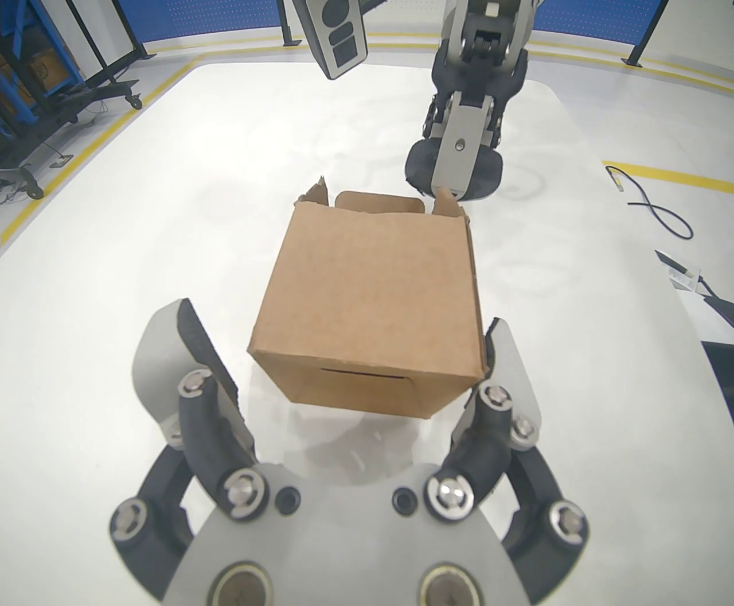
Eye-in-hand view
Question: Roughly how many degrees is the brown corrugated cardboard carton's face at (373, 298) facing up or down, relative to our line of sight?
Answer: 33° up.

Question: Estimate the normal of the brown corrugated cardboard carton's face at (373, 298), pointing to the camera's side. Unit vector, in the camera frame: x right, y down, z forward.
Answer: (0.04, -0.53, -0.85)

